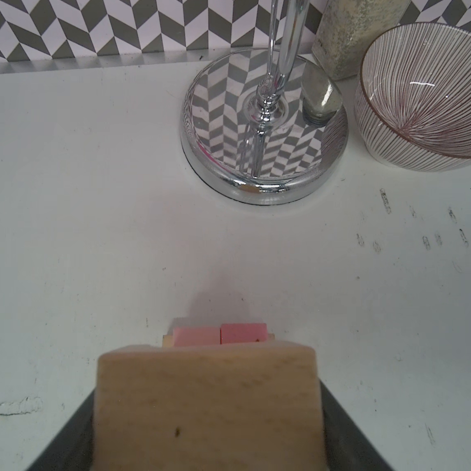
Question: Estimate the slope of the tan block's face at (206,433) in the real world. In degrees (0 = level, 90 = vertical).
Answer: 11°

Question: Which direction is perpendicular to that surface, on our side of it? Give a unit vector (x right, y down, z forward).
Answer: x=0.11, y=-0.19, z=-0.98

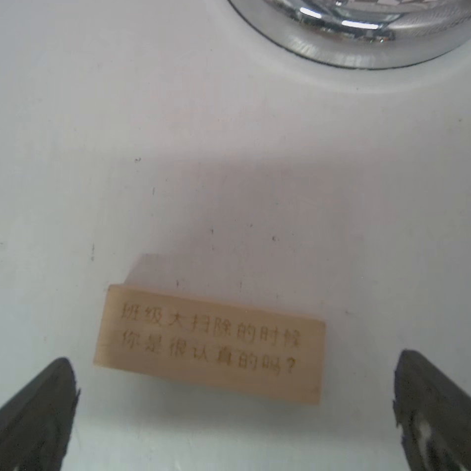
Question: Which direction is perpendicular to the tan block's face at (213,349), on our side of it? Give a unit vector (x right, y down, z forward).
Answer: x=-0.04, y=-0.15, z=-0.99

